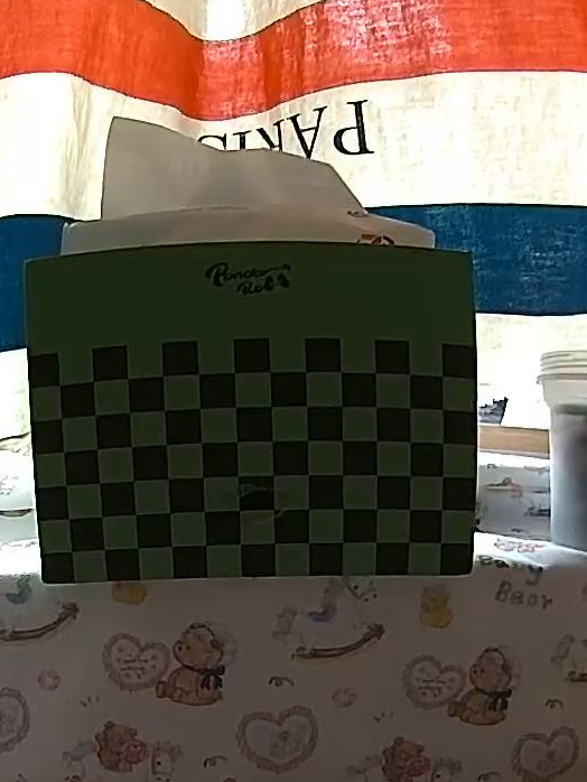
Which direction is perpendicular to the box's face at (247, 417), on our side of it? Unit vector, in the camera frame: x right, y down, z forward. [0.08, -0.04, -1.00]
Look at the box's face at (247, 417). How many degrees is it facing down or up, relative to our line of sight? 0 deg.
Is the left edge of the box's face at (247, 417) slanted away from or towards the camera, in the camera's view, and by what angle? 1 deg towards.
